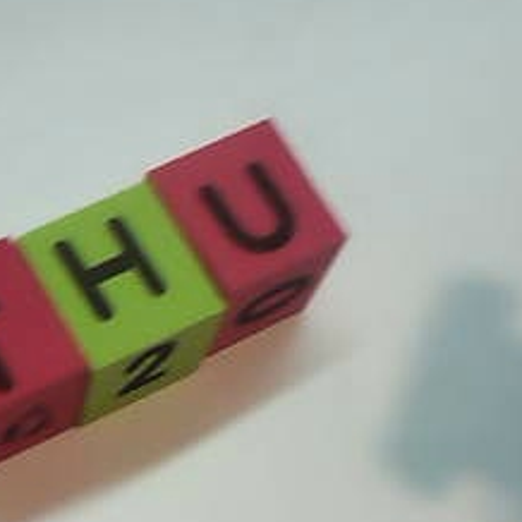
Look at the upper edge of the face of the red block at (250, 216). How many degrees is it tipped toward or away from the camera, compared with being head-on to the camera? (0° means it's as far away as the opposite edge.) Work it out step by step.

Normal (right, down, forward): x=0.23, y=-0.50, z=-0.83
Result: 33 degrees away from the camera

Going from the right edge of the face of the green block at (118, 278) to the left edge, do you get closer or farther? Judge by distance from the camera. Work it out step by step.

Normal (right, down, forward): x=0.25, y=-0.50, z=-0.83
Result: Closer

